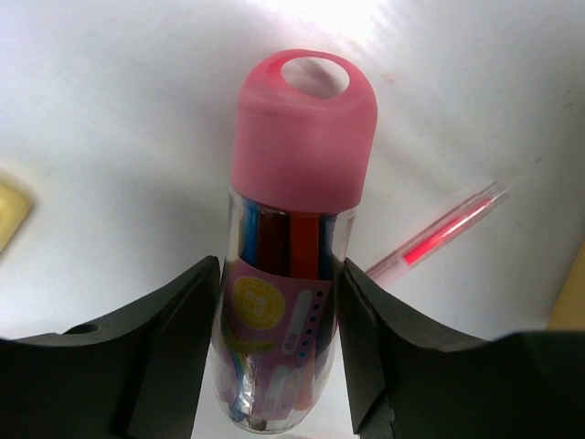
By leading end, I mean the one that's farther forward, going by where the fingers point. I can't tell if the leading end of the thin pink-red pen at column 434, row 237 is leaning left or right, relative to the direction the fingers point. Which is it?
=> right
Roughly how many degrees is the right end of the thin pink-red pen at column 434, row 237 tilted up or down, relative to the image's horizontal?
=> up by 36°
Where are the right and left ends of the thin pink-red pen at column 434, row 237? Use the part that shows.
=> column 504, row 186 and column 372, row 282
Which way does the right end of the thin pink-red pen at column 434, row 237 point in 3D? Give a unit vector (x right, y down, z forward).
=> (0.74, -0.62, -0.25)
